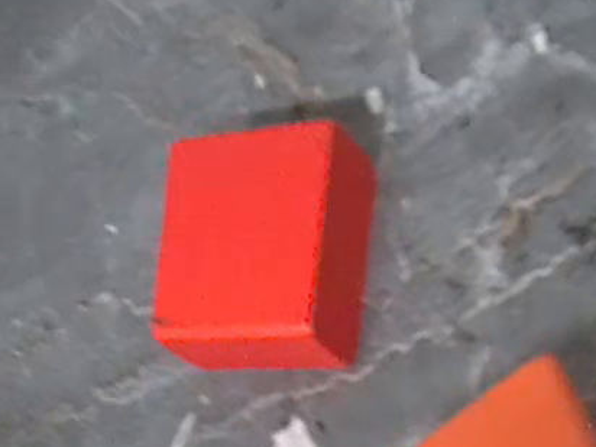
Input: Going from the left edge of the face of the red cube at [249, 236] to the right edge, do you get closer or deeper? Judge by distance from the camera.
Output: closer
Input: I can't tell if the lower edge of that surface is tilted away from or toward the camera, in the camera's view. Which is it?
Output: toward
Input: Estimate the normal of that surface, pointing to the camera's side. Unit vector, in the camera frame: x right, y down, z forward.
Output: [-0.51, -0.39, -0.77]
